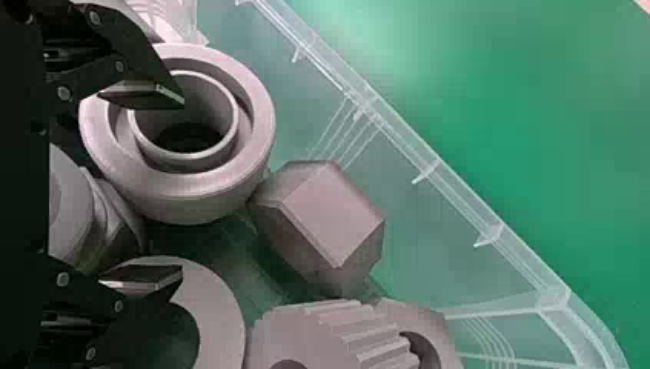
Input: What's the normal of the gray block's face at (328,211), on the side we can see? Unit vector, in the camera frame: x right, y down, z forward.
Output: x=0.27, y=-0.36, z=-0.90
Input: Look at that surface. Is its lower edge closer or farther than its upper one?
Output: closer
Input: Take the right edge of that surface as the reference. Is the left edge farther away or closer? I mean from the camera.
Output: closer
